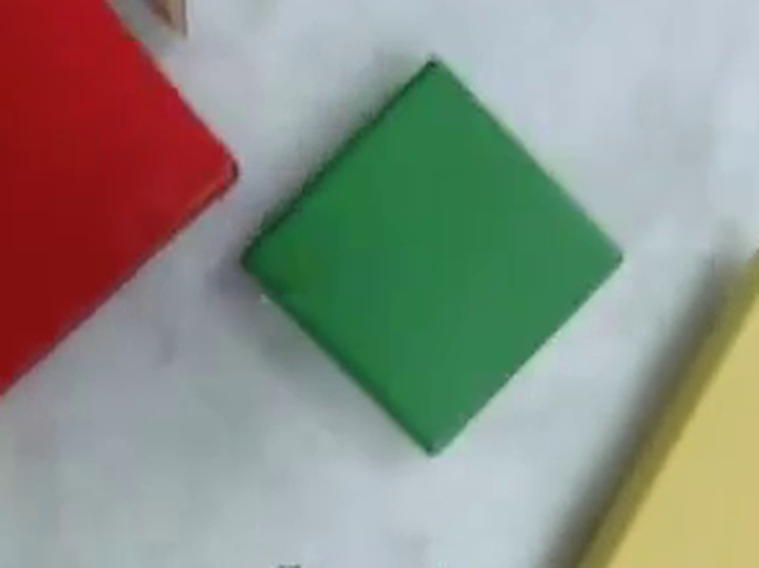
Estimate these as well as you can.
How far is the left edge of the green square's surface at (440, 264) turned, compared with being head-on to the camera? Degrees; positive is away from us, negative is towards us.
-9

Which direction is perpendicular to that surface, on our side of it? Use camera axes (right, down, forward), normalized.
[0.10, -0.03, -0.99]

